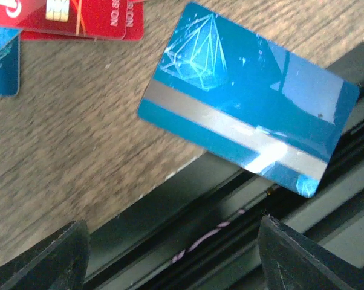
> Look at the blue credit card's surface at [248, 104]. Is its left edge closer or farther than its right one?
closer
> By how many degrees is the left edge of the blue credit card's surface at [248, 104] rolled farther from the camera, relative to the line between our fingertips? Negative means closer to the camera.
-4
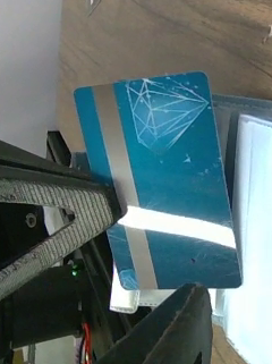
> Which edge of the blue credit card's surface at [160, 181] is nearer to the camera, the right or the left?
right
